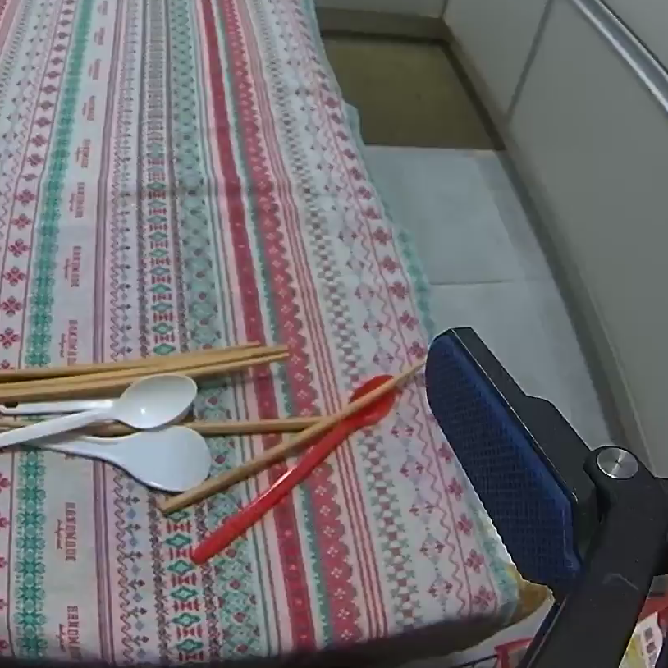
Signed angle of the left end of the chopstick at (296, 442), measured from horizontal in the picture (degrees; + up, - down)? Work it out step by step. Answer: Ends: left (161, 511); right (424, 361)
Result: -30
